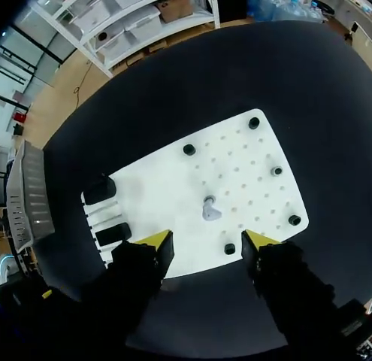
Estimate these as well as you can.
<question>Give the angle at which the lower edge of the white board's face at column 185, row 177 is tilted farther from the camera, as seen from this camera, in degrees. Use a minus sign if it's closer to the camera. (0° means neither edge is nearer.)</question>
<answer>-4</answer>
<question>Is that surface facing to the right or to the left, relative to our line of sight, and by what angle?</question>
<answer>15 degrees to the left.</answer>
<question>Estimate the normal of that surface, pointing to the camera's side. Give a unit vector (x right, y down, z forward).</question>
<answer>(-0.25, -0.05, -0.97)</answer>
